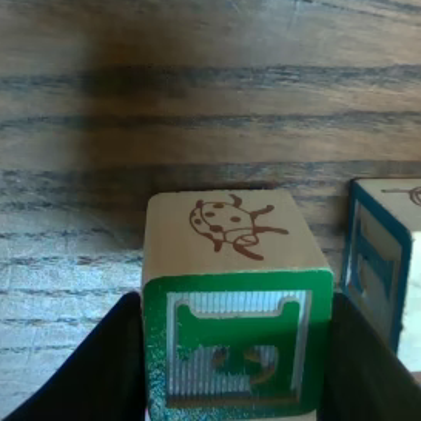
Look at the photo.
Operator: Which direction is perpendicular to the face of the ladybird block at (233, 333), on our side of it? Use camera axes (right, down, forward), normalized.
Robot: (0.04, 0.38, -0.92)
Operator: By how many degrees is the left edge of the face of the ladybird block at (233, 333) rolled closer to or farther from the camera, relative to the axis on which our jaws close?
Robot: closer by 4 deg
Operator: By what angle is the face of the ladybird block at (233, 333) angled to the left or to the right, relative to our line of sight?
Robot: right by 6 deg
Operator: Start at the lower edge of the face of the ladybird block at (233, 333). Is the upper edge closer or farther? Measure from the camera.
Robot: closer
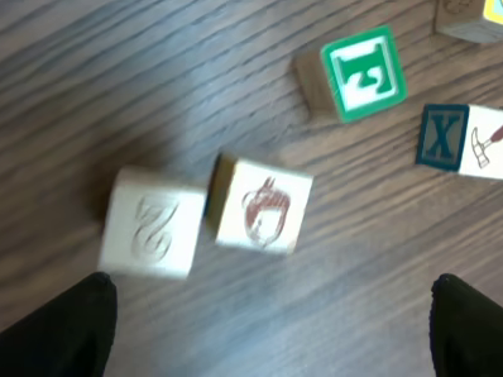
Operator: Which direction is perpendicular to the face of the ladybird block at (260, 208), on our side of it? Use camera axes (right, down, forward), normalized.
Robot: (0.24, 0.18, -0.95)
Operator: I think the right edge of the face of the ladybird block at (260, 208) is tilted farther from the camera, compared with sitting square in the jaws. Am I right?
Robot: yes
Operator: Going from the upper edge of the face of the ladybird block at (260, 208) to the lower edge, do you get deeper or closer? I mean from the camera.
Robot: deeper
